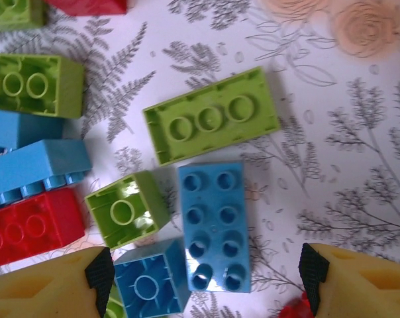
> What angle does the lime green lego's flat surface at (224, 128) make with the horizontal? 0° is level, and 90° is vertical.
1 degree.
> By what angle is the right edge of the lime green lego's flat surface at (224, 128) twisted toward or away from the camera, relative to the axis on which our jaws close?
Toward the camera by 13 degrees.
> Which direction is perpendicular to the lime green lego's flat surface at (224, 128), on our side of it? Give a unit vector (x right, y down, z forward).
(-0.23, 0.06, -0.97)
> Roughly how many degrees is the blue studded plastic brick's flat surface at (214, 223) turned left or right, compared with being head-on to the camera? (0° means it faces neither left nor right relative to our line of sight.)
Left by 10 degrees.
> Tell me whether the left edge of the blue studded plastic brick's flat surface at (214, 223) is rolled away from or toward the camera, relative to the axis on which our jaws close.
Away from the camera.
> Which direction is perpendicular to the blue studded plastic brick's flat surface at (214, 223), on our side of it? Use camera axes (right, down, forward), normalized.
(-0.22, 0.06, -0.97)
